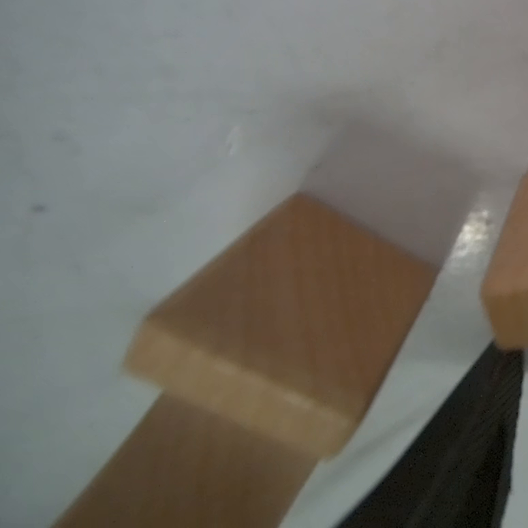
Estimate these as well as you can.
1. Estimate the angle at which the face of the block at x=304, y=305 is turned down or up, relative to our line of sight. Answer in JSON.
{"direction": "up", "degrees": 36}
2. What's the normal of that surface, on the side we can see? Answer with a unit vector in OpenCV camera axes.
[0.20, -0.61, -0.76]
